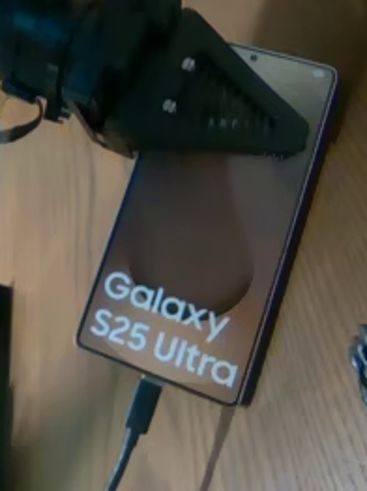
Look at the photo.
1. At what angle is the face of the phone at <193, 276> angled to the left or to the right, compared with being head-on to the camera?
0°.
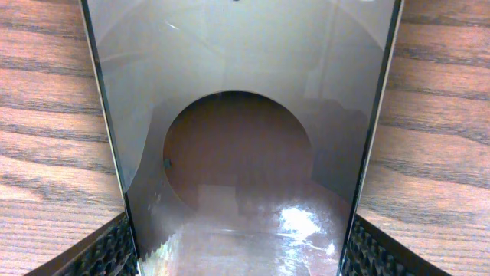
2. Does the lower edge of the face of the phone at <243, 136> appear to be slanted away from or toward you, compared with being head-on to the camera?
Away.
